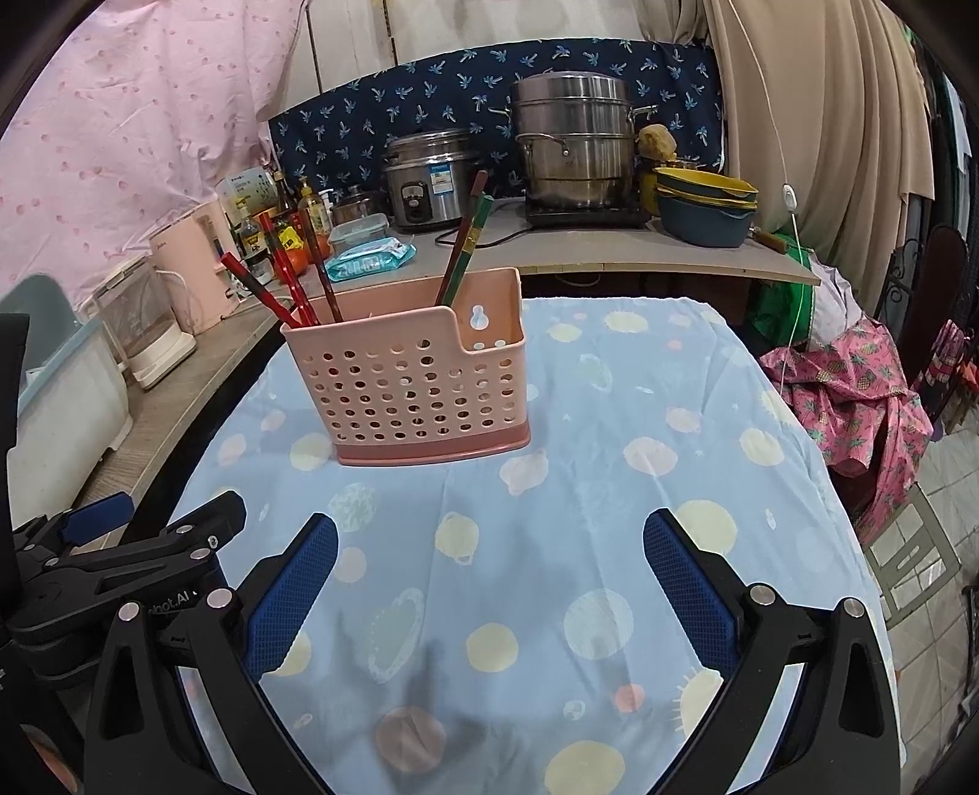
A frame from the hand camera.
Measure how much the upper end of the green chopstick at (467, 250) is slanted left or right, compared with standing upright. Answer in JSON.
{"direction": "right", "degrees": 27}
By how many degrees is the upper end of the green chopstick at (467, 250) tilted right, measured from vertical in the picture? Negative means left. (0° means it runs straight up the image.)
21
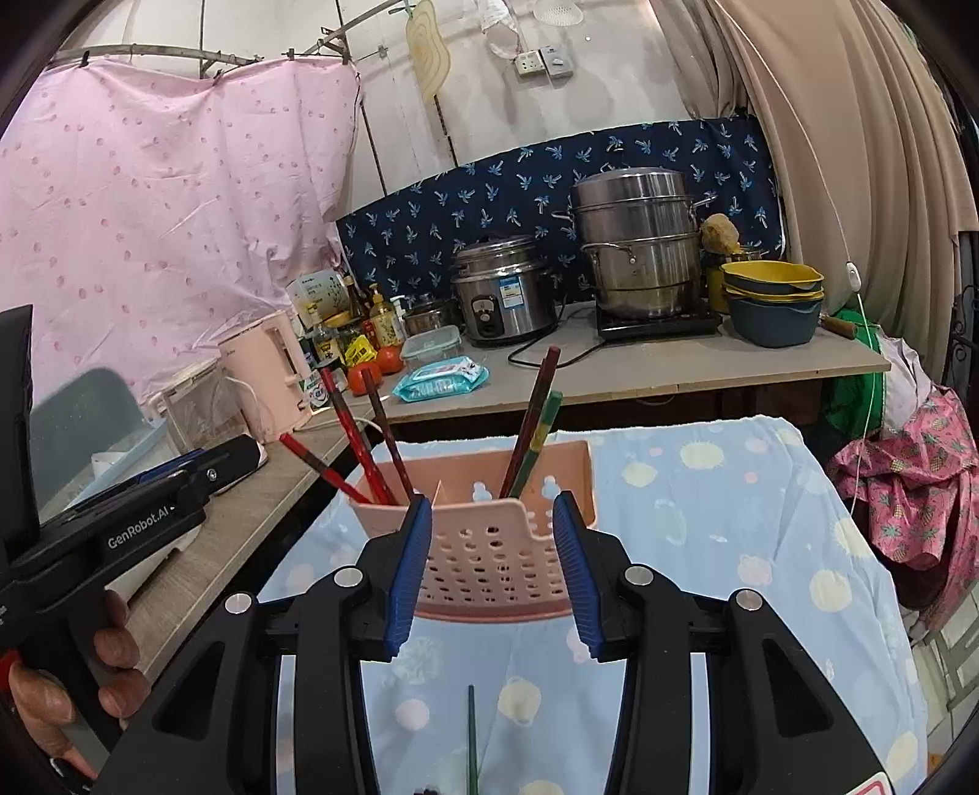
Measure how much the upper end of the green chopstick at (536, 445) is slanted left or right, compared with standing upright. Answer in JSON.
{"direction": "right", "degrees": 28}
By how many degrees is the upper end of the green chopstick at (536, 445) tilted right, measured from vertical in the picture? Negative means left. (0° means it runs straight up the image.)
23
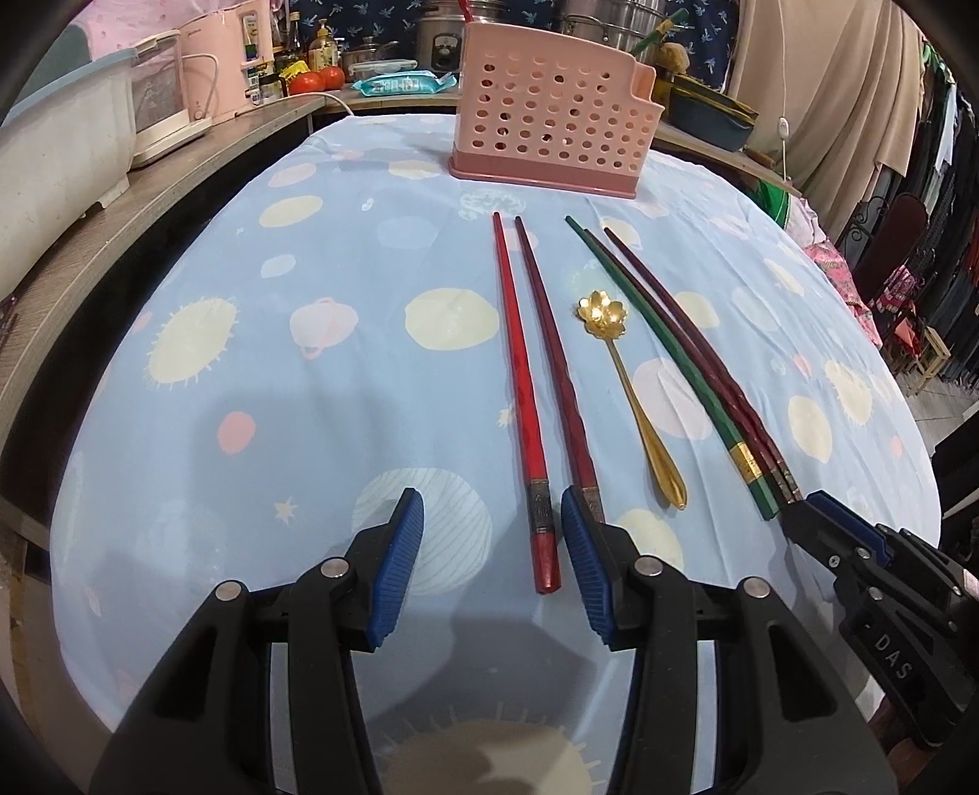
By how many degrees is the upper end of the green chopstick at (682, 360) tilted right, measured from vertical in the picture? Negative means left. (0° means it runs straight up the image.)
-35
